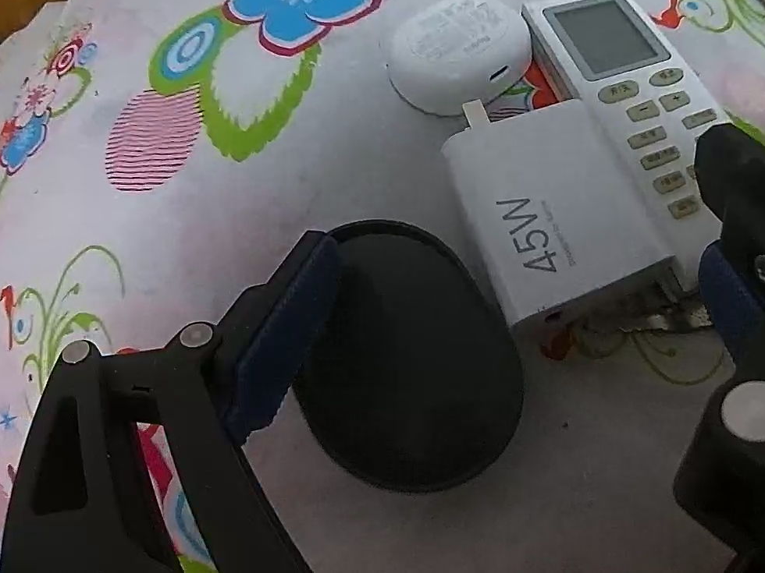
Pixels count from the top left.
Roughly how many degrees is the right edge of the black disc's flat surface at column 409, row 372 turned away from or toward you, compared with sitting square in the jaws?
Toward me by 1 degree
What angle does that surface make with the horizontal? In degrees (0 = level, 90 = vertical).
1 degree
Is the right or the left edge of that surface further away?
The left edge
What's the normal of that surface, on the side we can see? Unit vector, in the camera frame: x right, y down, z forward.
[-0.24, -0.29, -0.93]
